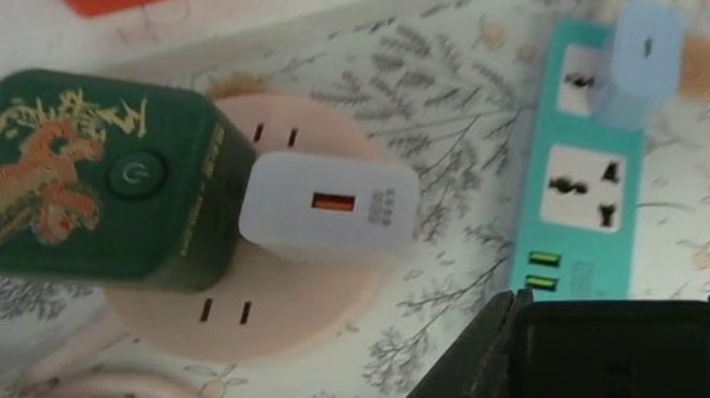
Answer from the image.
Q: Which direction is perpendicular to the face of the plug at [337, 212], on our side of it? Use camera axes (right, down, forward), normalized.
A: [-0.11, -0.19, -0.97]
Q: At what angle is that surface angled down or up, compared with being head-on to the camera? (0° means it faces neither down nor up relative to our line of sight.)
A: 10° up
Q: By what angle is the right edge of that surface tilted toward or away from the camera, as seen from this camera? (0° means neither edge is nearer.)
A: 8° toward the camera
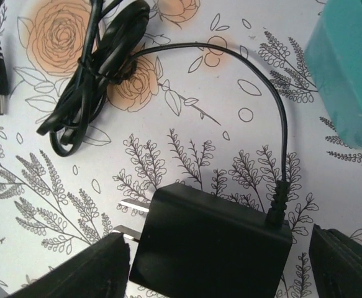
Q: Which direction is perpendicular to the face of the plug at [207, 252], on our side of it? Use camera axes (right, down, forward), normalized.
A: [-0.29, 0.02, -0.96]
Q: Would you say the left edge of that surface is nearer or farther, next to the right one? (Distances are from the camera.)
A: farther
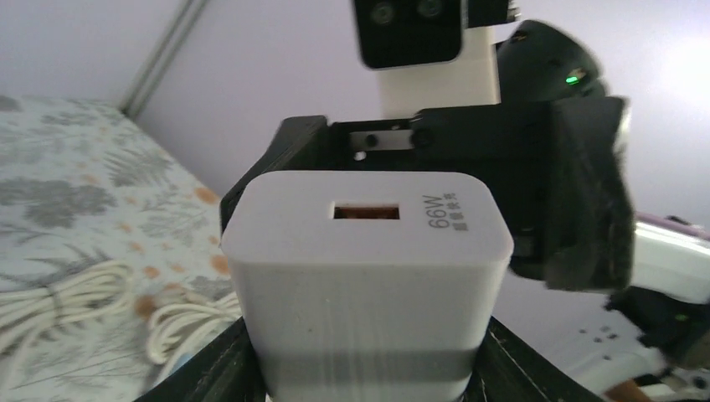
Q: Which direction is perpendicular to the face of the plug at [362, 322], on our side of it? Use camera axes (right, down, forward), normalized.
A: [-0.04, 0.55, -0.83]
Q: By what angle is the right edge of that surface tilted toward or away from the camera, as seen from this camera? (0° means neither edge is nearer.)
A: 2° toward the camera
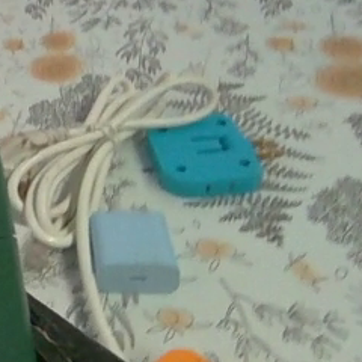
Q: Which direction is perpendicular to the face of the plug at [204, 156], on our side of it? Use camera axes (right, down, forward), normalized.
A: [0.08, -0.71, -0.70]
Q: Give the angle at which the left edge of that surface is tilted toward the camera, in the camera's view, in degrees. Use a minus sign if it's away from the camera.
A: 7
